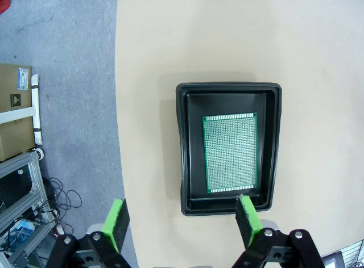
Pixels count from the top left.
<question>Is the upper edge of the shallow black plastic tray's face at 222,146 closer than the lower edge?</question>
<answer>Yes</answer>
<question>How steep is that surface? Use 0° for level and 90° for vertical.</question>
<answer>1°</answer>
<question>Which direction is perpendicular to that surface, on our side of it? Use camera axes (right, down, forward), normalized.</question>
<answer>[-0.02, 0.22, -0.98]</answer>
